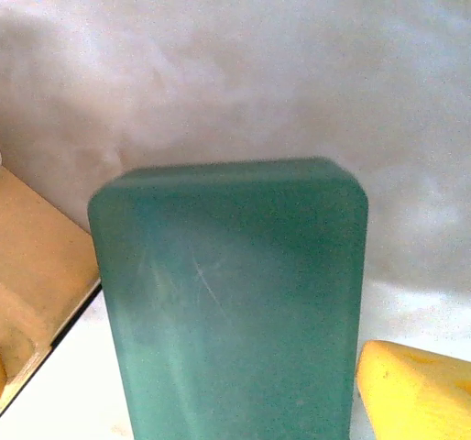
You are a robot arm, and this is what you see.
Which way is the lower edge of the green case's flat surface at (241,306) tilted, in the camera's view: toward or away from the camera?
Away.

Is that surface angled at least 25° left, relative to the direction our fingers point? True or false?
False.

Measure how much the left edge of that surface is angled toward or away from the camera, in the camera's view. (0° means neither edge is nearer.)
Away by 5°.

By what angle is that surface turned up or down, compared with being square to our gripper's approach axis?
Up by 5°.

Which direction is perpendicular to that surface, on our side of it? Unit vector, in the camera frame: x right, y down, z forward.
x=-0.08, y=0.33, z=-0.94

